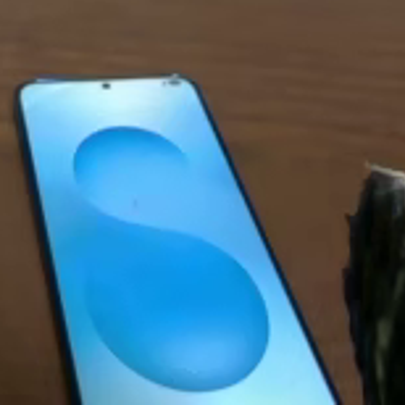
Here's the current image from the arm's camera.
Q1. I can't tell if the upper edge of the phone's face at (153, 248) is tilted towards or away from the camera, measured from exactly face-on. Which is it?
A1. Away.

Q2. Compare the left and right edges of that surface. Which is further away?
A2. Right.

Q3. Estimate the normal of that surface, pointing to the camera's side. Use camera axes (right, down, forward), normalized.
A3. (0.18, -0.61, -0.77)

